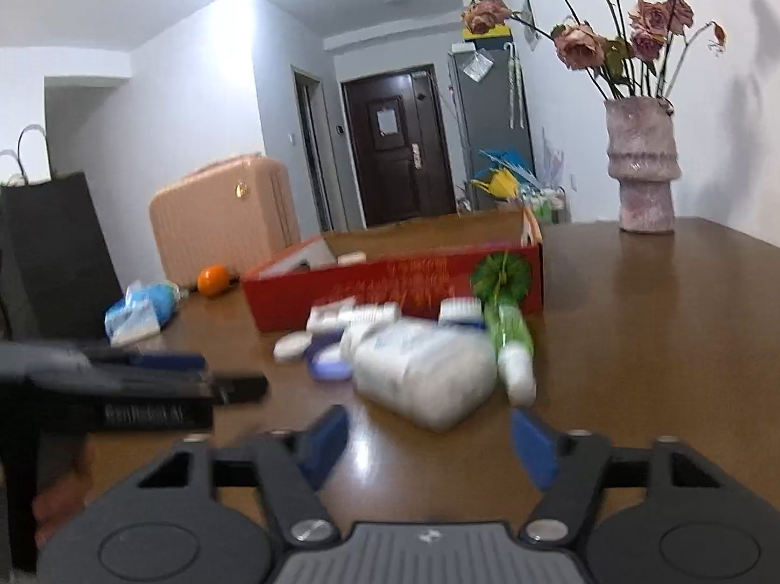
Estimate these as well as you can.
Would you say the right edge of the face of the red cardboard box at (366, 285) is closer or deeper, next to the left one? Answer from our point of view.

Closer

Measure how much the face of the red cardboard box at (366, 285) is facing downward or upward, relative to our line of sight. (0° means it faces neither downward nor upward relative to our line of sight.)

Downward by 23 degrees

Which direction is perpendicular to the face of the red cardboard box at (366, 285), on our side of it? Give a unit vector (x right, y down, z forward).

(-0.26, 0.38, -0.89)

